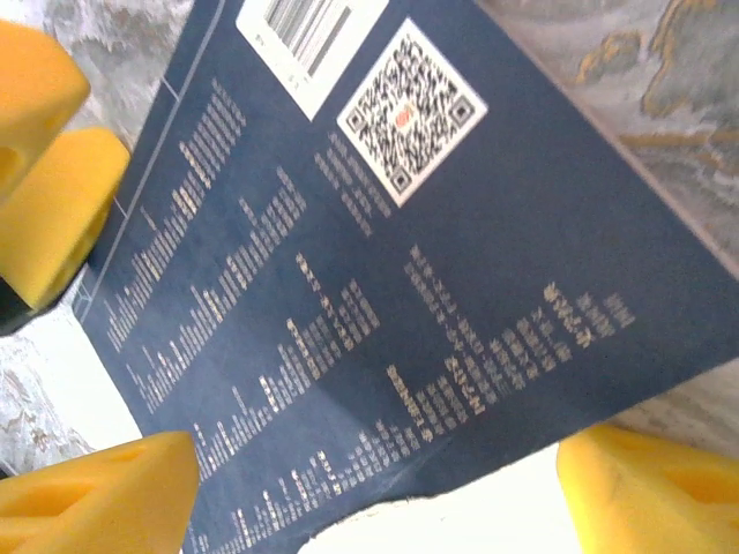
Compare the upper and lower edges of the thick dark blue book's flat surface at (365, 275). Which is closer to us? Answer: upper
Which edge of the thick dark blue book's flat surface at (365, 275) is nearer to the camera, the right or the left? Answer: right
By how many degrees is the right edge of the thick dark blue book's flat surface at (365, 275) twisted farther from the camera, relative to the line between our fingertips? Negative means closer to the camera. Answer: -34
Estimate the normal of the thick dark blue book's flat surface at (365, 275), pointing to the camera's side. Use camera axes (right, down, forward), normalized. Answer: [-0.56, 0.19, -0.81]
